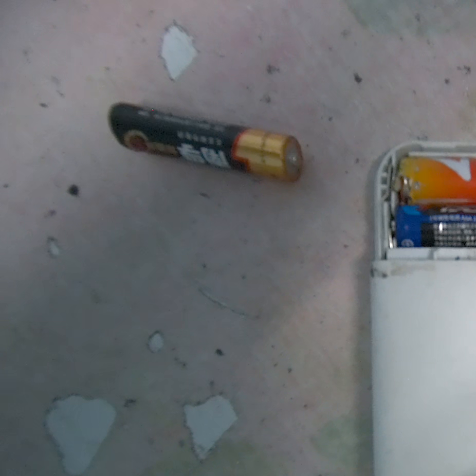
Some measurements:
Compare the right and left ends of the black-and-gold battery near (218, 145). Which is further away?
Left.

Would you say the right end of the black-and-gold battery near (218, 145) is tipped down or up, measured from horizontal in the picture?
Down.

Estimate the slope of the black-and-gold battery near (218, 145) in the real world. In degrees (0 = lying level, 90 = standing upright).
0 deg.

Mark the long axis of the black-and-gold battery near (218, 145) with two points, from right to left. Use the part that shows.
(303, 162) and (109, 123)

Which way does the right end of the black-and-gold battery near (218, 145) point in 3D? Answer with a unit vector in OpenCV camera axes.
x=0.81, y=0.12, z=-0.58

